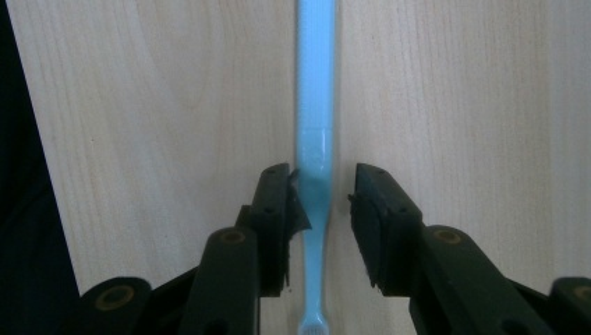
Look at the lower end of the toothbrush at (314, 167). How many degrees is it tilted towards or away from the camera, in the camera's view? Away by 14 degrees.
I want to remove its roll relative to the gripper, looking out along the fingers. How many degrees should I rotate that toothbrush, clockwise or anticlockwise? Turn it clockwise by 1 degree.
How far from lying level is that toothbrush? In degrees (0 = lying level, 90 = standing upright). 1 degree.
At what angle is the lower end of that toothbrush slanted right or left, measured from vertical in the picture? 0 degrees.
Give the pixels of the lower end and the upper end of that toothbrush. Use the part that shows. (314, 334) and (315, 0)
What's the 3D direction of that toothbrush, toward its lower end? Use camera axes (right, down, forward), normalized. x=0.01, y=0.98, z=0.19
